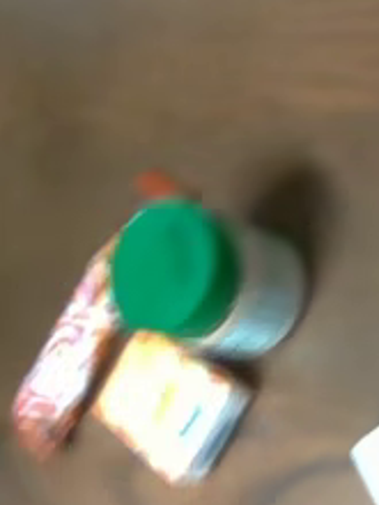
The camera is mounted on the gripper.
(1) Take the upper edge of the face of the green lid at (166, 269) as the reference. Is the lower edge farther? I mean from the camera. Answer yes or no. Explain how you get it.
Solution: Normal (right, down, forward): (-0.63, -0.19, -0.75)
Result: no
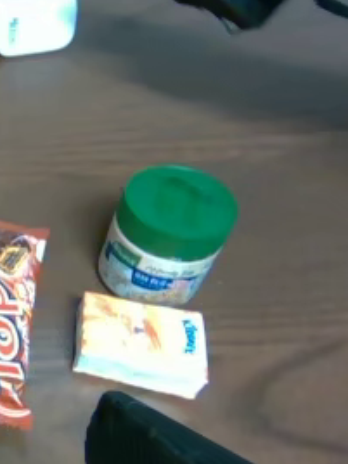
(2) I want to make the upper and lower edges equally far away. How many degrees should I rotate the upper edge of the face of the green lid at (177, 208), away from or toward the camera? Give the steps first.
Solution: Normal (right, down, forward): (0.25, -0.62, -0.75)
Result: turn it 42 deg toward the camera
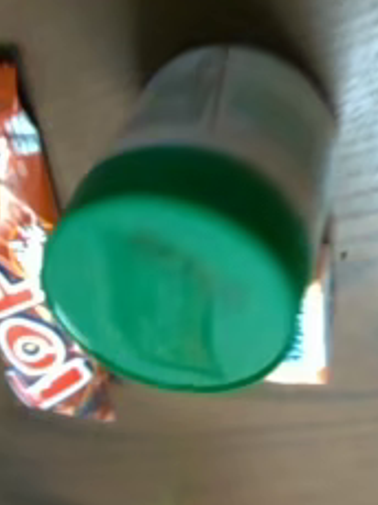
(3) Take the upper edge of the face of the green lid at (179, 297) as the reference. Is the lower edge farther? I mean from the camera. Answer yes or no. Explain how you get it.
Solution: Normal (right, down, forward): (-0.28, 0.58, -0.77)
Result: yes
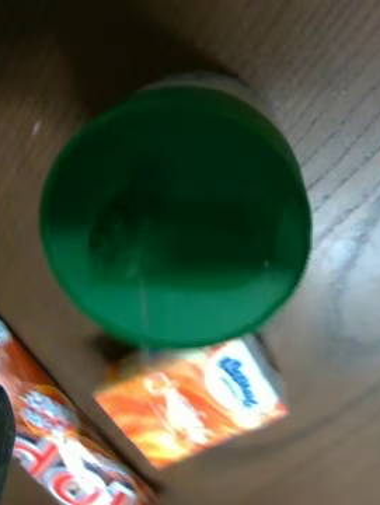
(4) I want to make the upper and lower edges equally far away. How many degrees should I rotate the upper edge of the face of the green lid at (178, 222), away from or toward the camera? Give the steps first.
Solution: Normal (right, down, forward): (-0.10, 0.36, -0.93)
Result: turn it 17 deg away from the camera
